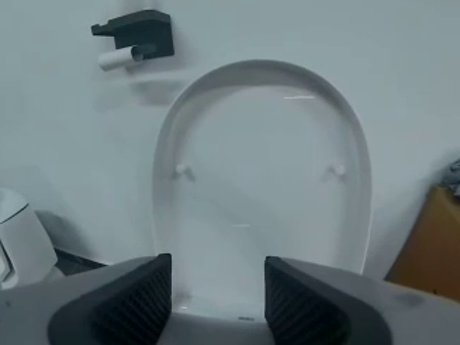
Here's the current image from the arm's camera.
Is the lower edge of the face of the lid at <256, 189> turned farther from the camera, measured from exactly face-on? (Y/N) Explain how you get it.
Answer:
Normal (right, down, forward): x=-0.15, y=0.32, z=-0.93
Result: Y
